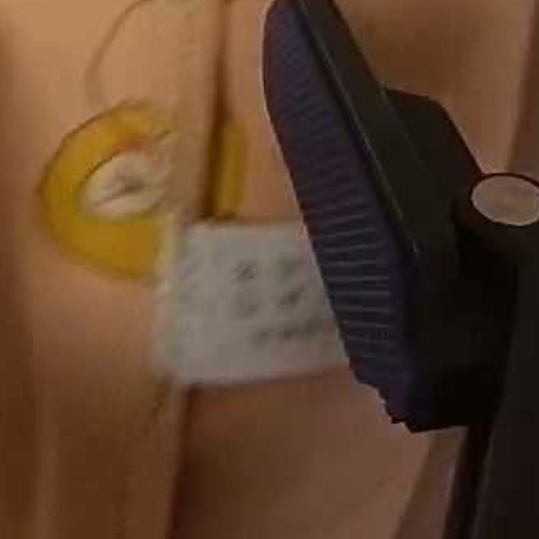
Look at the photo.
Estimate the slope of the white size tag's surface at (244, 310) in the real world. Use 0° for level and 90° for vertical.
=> 7°.
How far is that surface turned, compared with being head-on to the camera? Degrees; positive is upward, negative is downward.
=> 0
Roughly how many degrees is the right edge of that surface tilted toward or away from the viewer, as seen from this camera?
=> Toward the viewer by 4°.
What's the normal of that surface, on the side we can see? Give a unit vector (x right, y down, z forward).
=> (-0.06, -0.04, -1.00)
